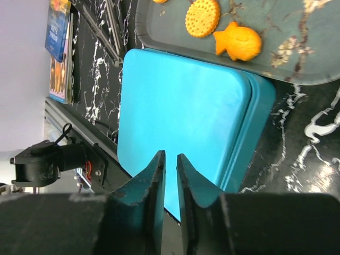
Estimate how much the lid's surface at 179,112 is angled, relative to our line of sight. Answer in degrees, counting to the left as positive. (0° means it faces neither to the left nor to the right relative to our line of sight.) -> 41
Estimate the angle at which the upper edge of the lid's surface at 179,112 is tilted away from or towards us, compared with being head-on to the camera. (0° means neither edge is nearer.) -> 4 degrees towards us
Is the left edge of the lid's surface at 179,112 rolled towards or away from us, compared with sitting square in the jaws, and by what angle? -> 43 degrees away from us
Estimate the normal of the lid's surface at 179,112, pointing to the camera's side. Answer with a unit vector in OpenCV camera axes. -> [-0.69, 0.11, -0.72]
